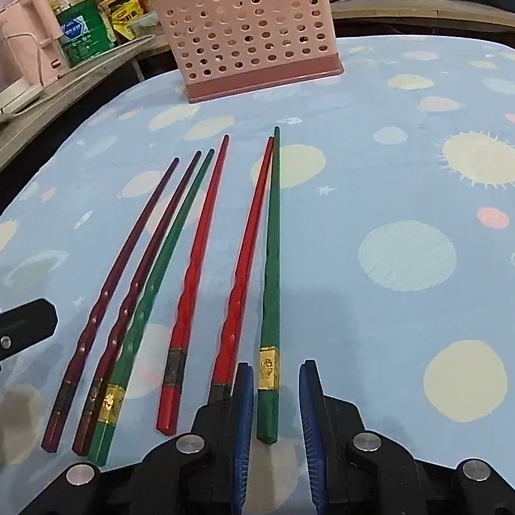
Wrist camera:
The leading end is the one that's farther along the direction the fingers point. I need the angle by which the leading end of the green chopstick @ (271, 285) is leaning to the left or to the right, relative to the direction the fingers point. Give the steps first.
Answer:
Ends: upper (277, 126); lower (266, 444)
Axis, lower to upper (right, down, forward): x=0.05, y=-0.72, z=0.69
Fingers: x=0.04, y=-0.18, z=0.98
Result: 2° right
